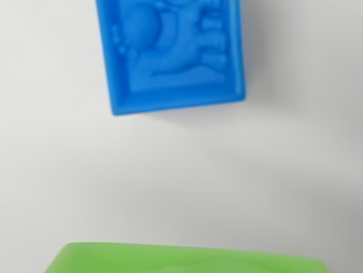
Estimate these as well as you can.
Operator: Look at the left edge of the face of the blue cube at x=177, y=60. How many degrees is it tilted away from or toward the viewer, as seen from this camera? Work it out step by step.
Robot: Normal (right, down, forward): (-0.05, 0.04, -1.00)
Result: 4 deg away
